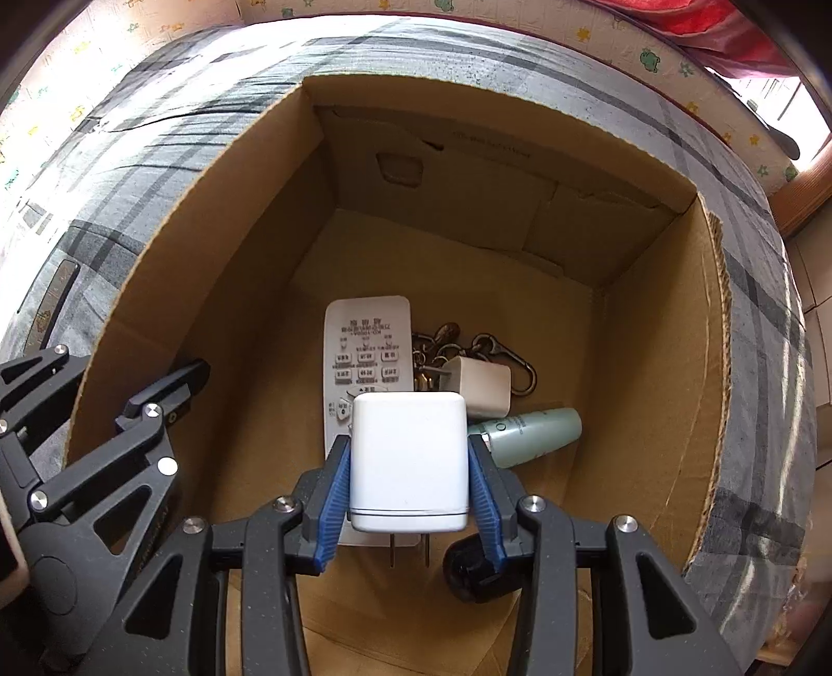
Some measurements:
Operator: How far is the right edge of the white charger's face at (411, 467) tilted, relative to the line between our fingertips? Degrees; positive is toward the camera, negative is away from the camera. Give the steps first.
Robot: Normal (right, down, forward): x=-0.03, y=-0.47, z=-0.88
Line between the fingertips: x=1.00, y=0.00, z=0.02
Result: 3
